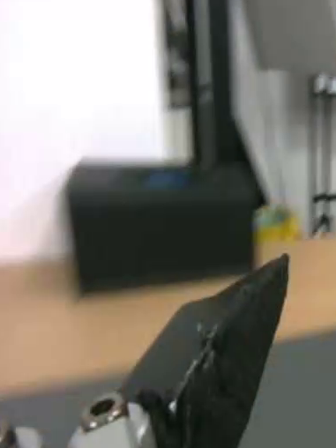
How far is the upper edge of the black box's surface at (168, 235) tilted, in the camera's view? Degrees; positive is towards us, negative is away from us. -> 18
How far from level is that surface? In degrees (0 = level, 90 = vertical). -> 89°
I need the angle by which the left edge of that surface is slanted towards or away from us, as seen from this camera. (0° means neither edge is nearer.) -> 3° towards
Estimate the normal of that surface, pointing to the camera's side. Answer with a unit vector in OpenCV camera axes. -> [0.04, 0.29, -0.96]
